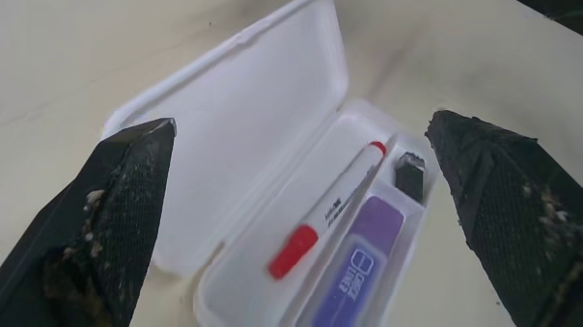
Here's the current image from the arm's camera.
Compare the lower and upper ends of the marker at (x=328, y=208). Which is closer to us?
the lower end
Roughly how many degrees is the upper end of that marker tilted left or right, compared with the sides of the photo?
right by 38°
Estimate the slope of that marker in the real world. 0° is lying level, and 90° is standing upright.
2°
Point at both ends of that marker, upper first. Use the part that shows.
(x=379, y=141) and (x=273, y=277)
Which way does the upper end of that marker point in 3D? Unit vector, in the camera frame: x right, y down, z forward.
(0.56, -0.54, 0.63)
